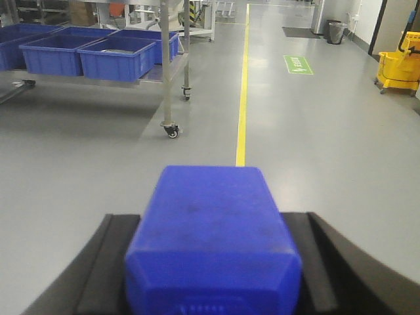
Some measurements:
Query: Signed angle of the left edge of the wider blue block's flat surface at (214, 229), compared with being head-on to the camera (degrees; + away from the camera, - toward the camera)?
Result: -3
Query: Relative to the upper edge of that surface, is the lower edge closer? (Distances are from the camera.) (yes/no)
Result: Yes.
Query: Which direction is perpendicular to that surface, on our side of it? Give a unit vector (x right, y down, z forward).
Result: x=0.02, y=-0.91, z=-0.41
